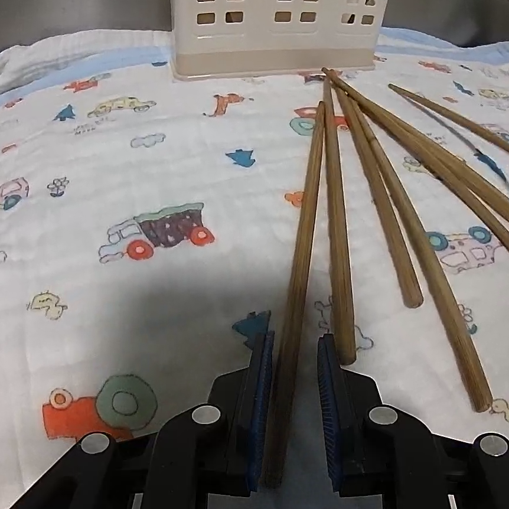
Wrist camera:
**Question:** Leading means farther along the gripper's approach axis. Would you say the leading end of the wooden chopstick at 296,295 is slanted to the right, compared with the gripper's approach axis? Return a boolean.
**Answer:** true

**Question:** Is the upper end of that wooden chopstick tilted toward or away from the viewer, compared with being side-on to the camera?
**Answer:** away

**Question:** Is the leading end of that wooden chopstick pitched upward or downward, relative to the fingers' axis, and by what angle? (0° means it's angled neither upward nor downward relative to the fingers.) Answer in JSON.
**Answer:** {"direction": "up", "degrees": 35}

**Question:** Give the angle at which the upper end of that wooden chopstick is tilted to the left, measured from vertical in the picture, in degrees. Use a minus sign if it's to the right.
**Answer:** -8

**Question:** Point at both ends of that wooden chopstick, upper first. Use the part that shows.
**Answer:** 323,102 and 269,487

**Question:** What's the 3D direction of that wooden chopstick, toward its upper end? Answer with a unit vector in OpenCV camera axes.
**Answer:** (0.19, -0.77, 0.61)

